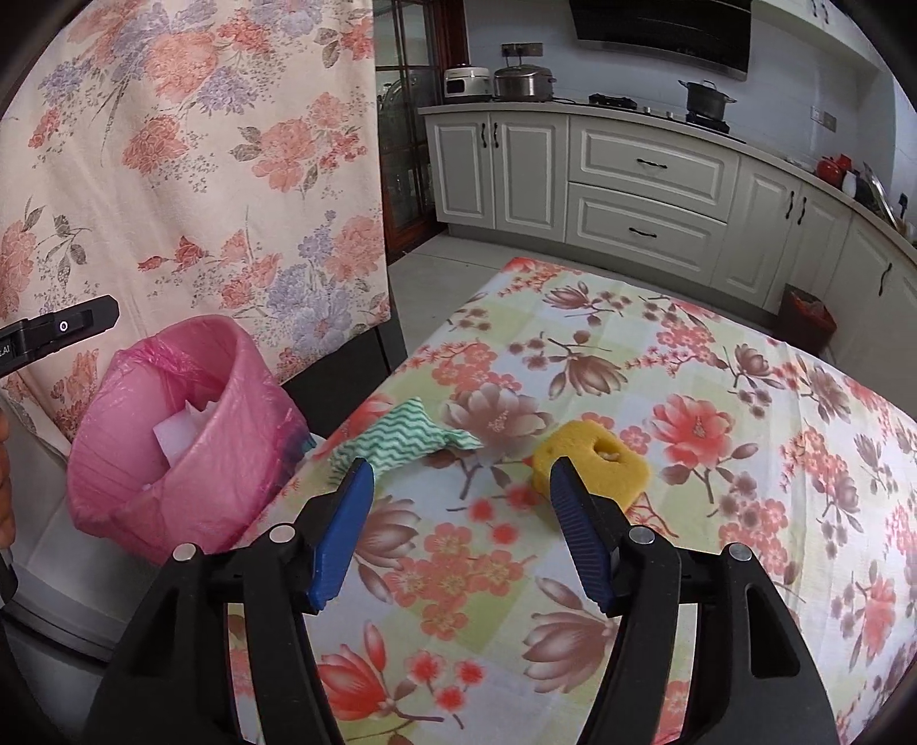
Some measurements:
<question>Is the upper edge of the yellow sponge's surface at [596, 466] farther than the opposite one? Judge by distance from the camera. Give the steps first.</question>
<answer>Normal (right, down, forward): x=-0.13, y=-0.72, z=-0.68
Result: Yes</answer>
